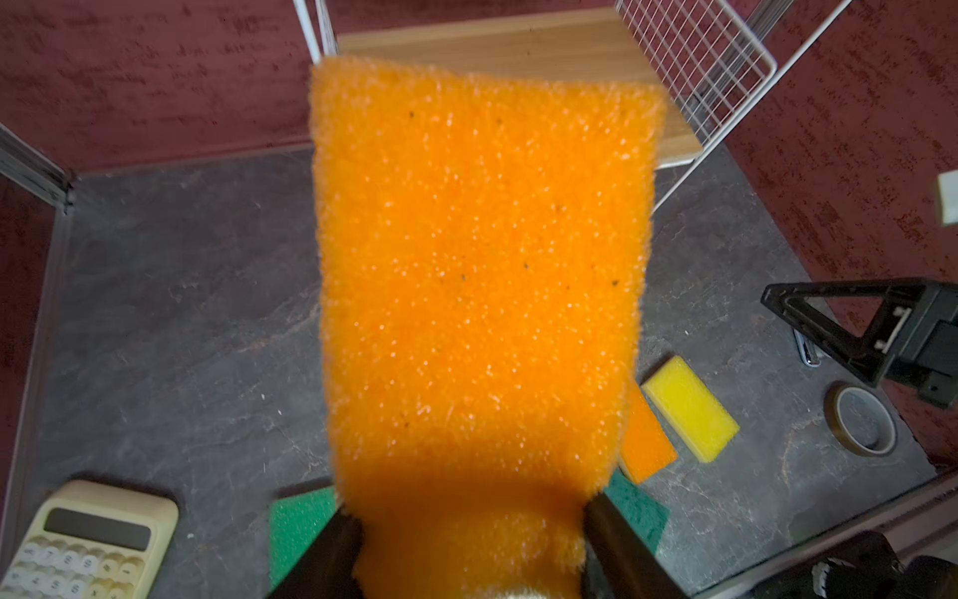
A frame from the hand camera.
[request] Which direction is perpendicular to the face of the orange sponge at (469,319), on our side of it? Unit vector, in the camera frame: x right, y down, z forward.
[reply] [0.08, 0.17, -0.98]
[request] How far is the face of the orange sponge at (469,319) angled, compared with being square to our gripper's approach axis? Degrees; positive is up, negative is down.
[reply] 17
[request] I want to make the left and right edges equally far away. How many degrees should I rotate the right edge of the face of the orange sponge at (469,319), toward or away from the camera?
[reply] turn it toward the camera by 3°
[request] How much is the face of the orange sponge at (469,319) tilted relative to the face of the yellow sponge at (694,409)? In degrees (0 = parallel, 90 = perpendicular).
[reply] 32°
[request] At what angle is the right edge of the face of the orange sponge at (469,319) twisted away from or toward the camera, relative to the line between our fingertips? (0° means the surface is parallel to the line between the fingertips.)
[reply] away by 3°
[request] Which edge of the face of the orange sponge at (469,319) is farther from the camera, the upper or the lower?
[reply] lower
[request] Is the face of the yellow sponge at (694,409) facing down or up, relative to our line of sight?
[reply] up
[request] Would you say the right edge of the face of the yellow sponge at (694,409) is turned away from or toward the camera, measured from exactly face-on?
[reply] away
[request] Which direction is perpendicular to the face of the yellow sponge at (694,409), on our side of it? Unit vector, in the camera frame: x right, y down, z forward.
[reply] [0.08, -0.38, -0.92]
